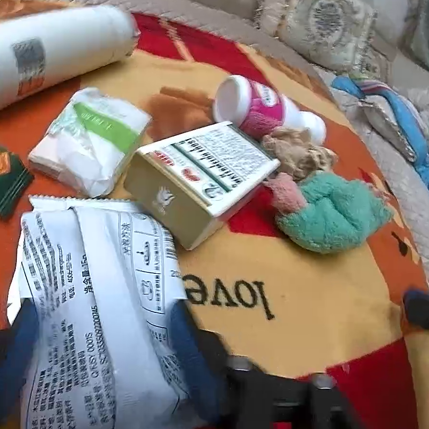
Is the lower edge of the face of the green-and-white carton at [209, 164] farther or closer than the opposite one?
Closer.
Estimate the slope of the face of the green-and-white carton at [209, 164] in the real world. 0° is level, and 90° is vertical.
6 deg.
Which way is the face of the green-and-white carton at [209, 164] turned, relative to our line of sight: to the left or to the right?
Right.
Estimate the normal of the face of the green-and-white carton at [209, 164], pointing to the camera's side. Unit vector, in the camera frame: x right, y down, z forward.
(0.49, -0.63, -0.60)
